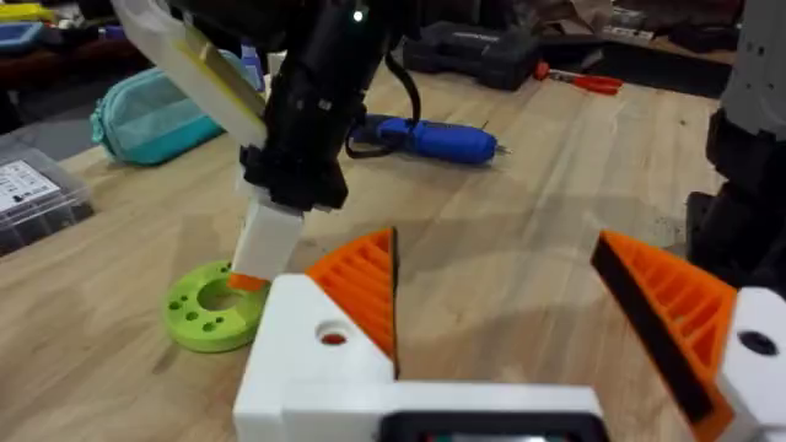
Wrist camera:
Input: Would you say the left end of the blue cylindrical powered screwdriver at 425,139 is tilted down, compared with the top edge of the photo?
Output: no
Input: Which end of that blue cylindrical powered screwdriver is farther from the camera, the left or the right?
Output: left
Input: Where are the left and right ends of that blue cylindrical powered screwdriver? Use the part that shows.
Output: 352,125 and 500,153
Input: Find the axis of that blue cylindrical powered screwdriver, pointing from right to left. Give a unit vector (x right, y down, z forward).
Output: [-0.92, -0.24, 0.30]
